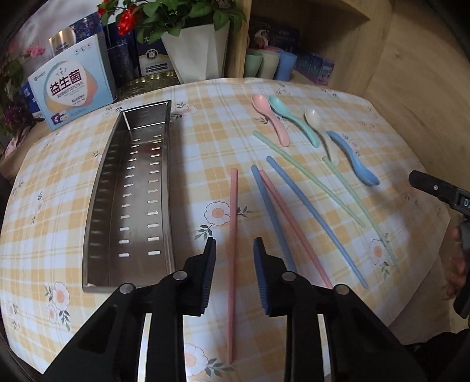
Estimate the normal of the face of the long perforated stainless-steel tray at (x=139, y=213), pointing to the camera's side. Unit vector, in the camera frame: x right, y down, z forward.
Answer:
x=0.08, y=-0.56, z=-0.82
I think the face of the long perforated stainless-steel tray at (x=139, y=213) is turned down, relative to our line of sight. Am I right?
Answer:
No.
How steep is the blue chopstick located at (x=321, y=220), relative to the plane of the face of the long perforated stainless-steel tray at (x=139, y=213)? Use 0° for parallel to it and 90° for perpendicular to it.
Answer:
1 degree.
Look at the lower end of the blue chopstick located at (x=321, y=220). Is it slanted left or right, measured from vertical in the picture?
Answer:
Right.
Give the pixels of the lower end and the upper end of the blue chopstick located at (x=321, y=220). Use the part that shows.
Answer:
(x=367, y=288) and (x=267, y=156)
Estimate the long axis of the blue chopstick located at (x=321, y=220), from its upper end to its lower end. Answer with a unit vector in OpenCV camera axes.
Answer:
x=0.52, y=0.74, z=-0.43
